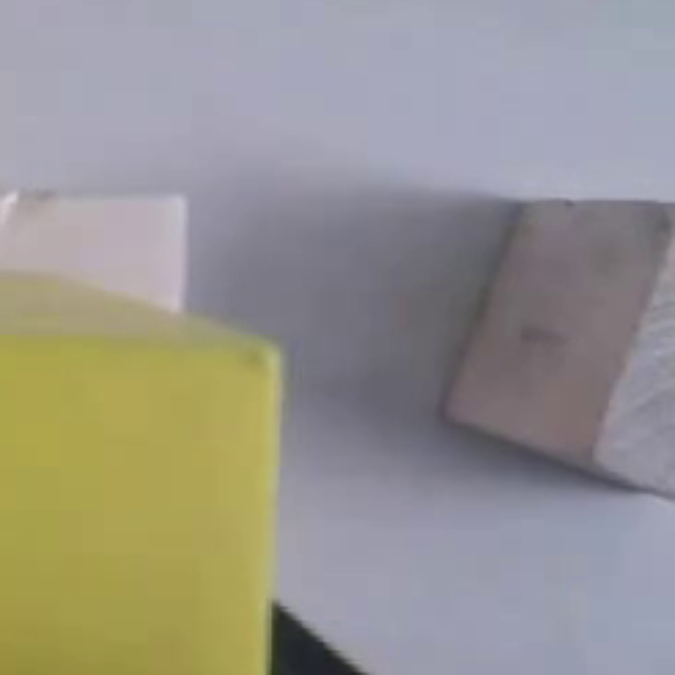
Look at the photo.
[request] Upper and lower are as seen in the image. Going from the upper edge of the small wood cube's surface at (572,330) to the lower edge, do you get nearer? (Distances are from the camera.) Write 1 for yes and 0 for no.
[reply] 1
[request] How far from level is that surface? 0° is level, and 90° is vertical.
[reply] 88°
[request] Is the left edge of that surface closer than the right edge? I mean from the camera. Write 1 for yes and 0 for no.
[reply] 0
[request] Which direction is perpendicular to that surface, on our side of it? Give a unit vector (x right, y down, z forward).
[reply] [-0.85, -0.31, -0.43]
